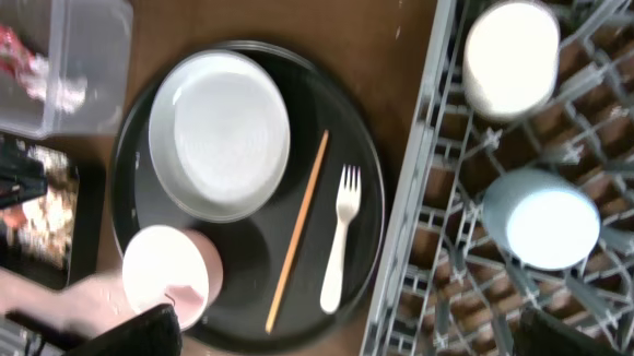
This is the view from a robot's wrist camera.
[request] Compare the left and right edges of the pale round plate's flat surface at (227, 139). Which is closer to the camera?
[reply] Right.
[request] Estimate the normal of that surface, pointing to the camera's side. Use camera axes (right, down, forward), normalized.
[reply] [-0.36, 0.05, -0.93]
